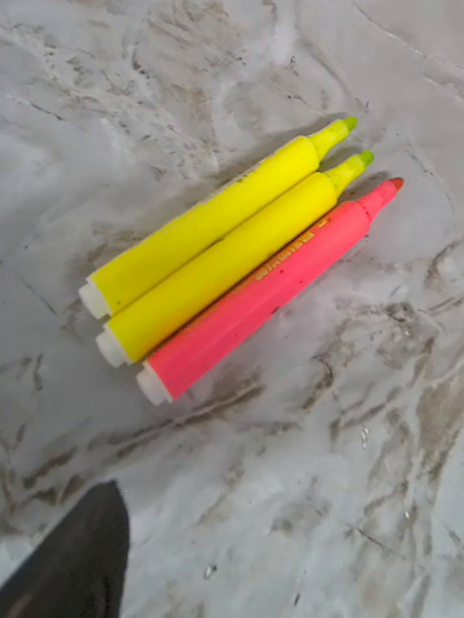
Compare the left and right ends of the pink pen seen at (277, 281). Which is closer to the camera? the left end
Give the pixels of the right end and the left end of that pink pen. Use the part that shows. (400, 177) and (144, 393)
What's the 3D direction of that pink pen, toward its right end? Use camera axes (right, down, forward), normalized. (0.78, -0.60, 0.20)
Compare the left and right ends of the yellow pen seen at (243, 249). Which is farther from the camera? the right end
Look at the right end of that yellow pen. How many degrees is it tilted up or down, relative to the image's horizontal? up by 38 degrees
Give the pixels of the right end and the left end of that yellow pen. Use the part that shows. (370, 151) and (104, 357)
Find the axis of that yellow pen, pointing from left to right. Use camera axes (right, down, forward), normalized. (0.78, -0.59, 0.20)
